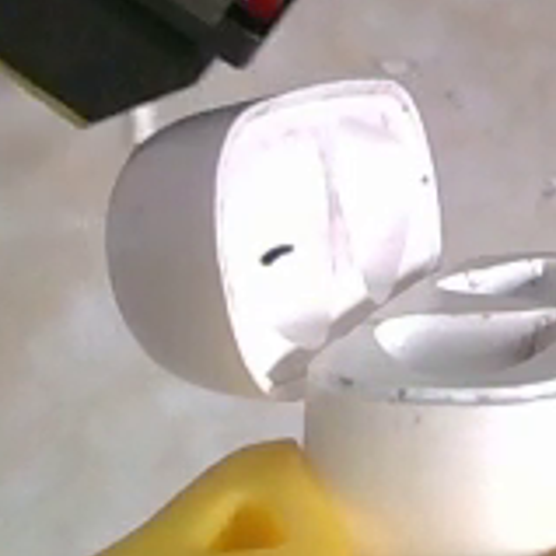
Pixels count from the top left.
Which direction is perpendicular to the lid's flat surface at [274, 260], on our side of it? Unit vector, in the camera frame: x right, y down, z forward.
[0.87, -0.12, -0.48]
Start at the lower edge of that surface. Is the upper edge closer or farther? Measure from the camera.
farther
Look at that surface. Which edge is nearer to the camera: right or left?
left
